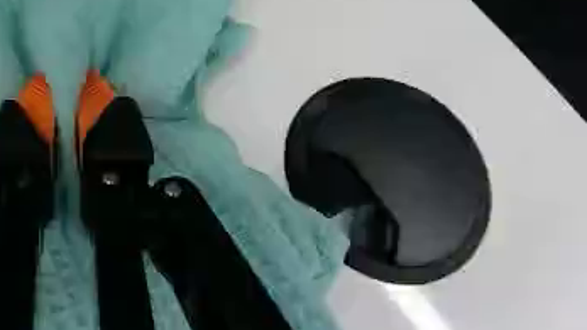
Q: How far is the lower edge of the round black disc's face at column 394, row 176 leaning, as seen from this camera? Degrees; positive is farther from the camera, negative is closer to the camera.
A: -1
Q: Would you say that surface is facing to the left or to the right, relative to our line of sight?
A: Right
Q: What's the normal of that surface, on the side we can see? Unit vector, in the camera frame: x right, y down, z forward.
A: [0.38, 0.00, -0.93]
